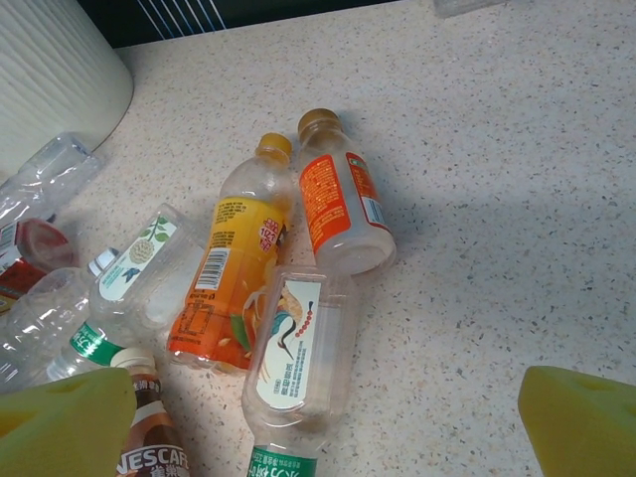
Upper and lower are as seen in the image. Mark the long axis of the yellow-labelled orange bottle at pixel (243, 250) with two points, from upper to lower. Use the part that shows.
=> (282, 136) and (202, 370)
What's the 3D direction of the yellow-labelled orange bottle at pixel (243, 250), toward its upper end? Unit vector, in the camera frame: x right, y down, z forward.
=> [0.21, -0.86, 0.46]
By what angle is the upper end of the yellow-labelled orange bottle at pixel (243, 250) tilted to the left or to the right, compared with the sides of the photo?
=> 19 degrees right
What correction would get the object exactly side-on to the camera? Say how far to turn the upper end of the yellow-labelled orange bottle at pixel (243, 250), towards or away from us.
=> turn it 25 degrees towards us
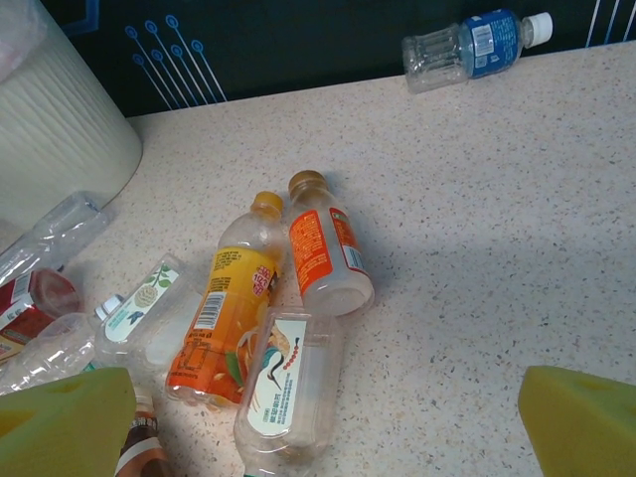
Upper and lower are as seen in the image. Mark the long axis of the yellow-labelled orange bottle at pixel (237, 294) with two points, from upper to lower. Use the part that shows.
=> (272, 193) and (199, 406)
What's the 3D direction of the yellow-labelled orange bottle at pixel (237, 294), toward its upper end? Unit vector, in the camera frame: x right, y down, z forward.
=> [0.18, -0.78, 0.60]
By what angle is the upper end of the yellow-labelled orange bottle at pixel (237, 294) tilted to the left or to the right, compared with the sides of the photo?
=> 19 degrees right
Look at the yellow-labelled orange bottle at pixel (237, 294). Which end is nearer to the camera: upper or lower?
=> lower
